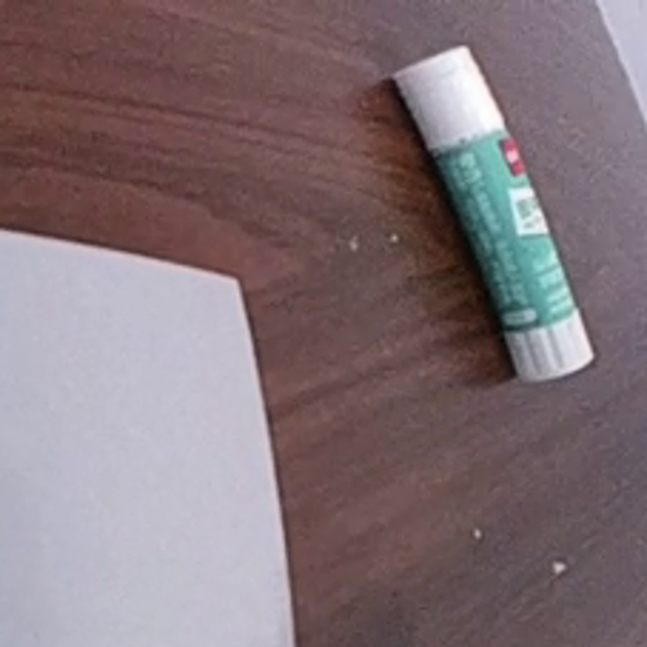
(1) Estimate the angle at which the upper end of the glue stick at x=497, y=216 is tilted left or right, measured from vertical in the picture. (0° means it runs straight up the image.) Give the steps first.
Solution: Ends: upper x=428, y=57; lower x=551, y=379
Result: 21° left
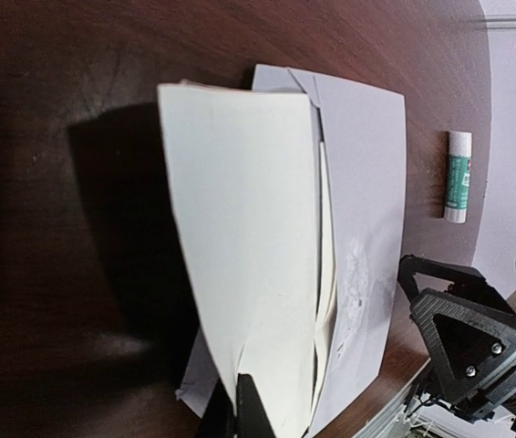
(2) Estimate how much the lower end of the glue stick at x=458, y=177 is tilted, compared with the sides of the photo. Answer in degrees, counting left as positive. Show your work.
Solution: Ends: lower x=454, y=222; upper x=460, y=131
Result: 4
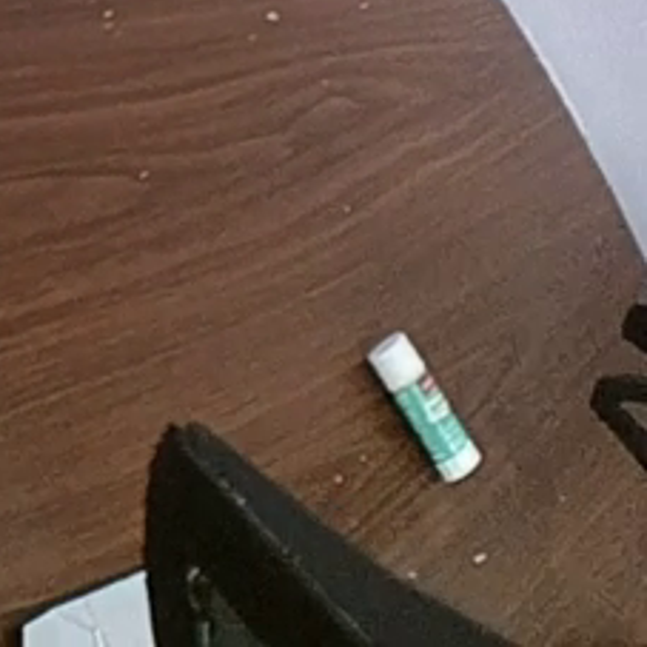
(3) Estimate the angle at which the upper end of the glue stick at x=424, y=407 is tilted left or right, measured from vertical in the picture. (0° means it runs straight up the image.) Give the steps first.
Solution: Ends: upper x=383, y=341; lower x=464, y=474
Result: 31° left
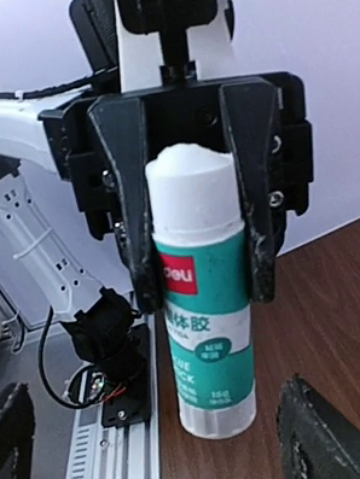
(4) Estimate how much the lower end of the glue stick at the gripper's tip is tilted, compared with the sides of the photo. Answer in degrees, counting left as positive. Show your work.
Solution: Ends: lower x=222, y=438; upper x=183, y=143
Result: -8
